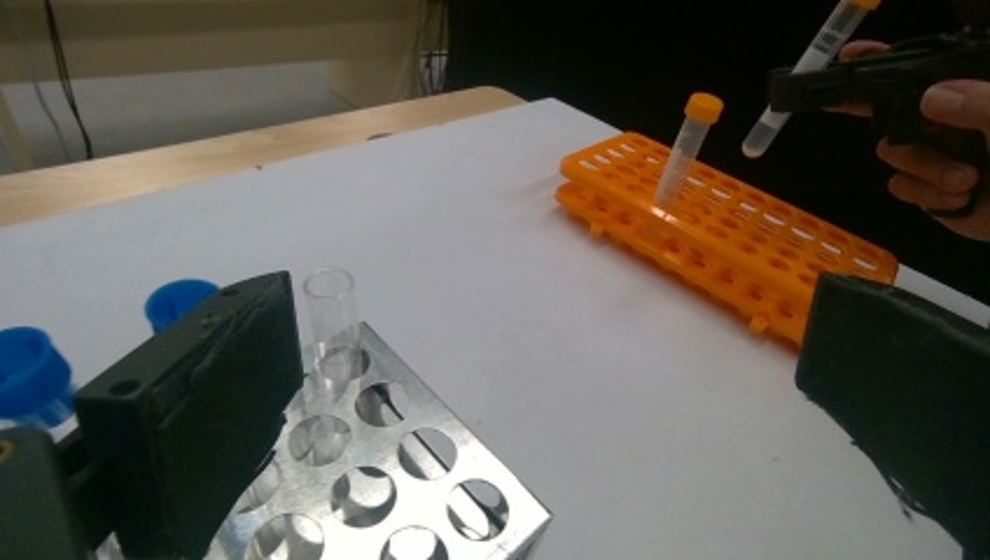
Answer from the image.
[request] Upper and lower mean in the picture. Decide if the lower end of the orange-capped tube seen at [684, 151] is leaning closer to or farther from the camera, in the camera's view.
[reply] Farther from the camera.
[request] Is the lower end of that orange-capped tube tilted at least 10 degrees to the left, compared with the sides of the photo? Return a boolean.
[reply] True
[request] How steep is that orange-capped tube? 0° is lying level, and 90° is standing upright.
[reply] 82 degrees.
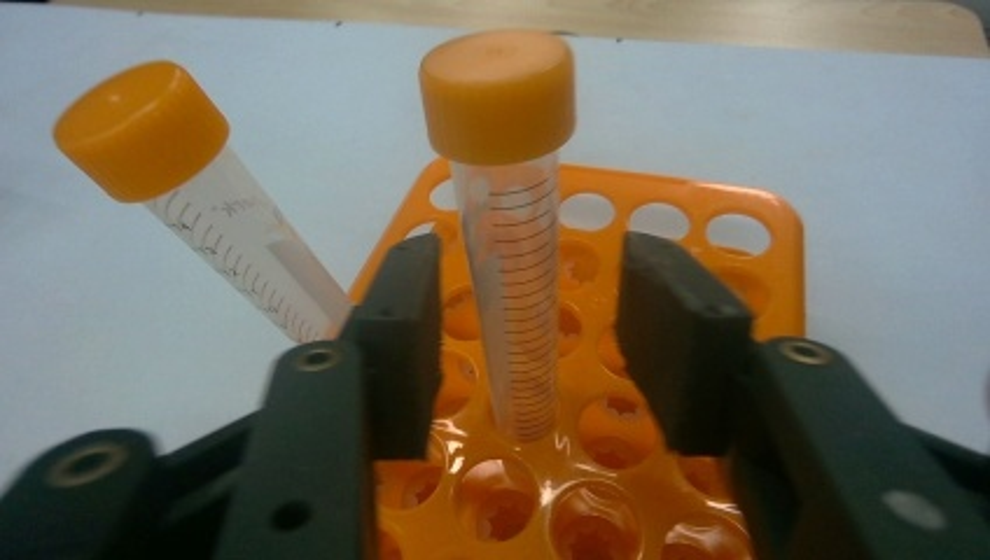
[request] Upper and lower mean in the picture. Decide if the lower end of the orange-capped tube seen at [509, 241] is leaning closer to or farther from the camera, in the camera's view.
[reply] Farther from the camera.
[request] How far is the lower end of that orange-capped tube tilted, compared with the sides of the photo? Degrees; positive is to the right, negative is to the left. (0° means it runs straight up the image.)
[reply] 6
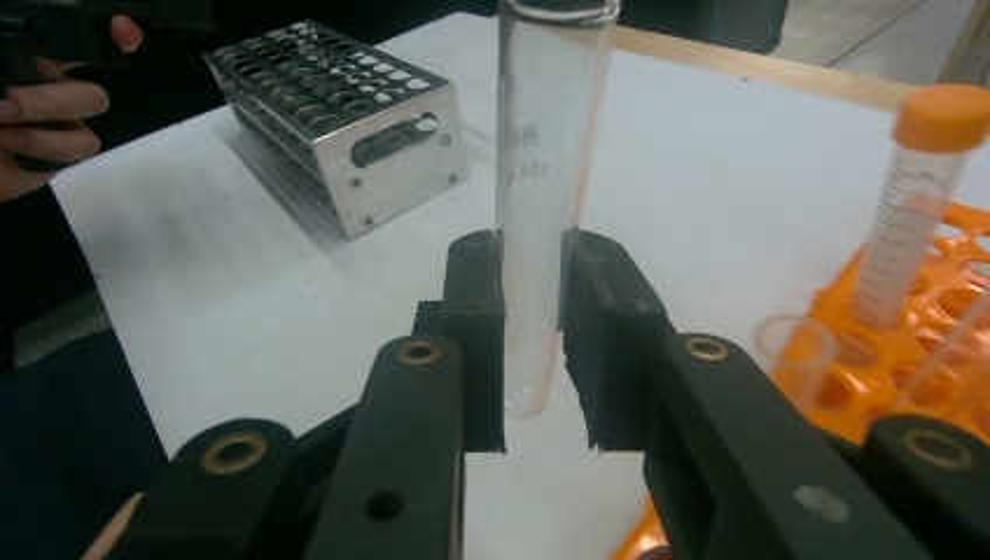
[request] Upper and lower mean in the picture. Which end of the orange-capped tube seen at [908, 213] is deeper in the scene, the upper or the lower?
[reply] The lower end.
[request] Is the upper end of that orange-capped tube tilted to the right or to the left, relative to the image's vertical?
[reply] To the right.
